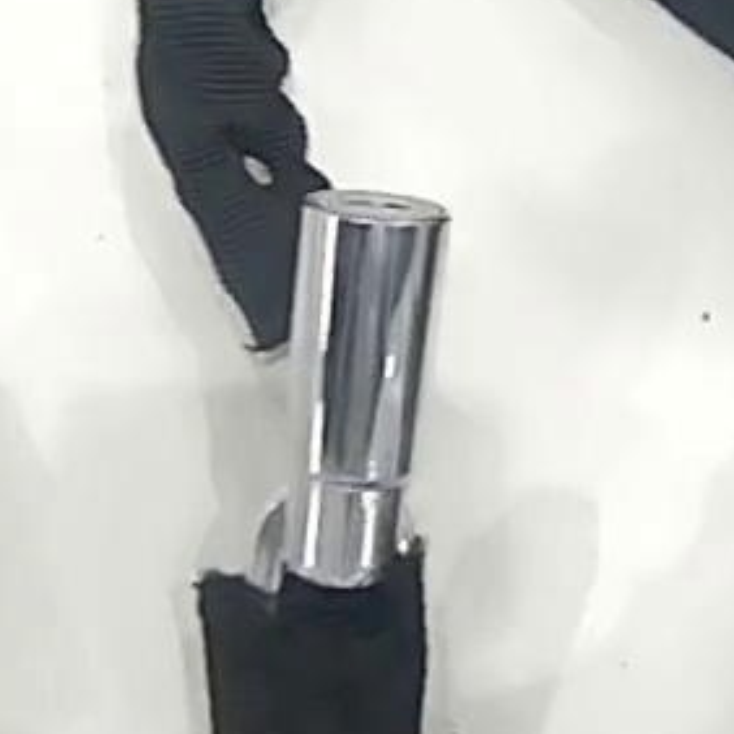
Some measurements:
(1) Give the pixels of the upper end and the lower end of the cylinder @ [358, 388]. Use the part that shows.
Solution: [377, 193] and [340, 586]
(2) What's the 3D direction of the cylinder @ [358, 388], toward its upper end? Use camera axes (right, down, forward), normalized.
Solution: (0.09, -0.96, -0.25)
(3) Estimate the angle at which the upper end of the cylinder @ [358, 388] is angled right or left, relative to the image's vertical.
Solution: 5 deg right.
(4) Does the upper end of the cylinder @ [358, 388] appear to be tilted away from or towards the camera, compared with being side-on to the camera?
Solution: Towards.
